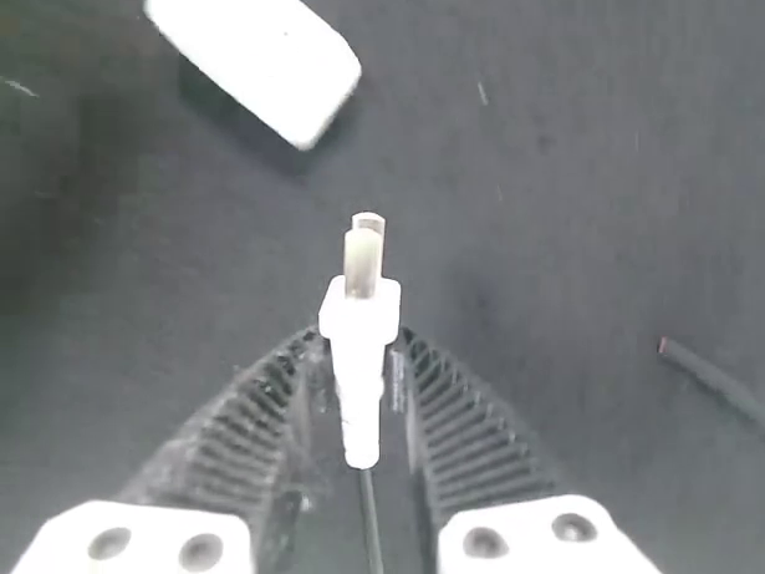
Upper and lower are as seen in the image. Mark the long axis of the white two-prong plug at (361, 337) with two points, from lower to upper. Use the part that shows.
(358, 468) and (364, 213)
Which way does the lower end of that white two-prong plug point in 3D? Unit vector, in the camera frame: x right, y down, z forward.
(-0.04, 0.93, 0.37)
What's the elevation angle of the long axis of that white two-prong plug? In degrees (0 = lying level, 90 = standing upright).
15 degrees.
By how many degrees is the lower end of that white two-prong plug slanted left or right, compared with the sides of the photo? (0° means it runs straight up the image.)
2 degrees left.
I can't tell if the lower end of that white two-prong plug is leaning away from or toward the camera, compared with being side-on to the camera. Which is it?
Away from the camera.
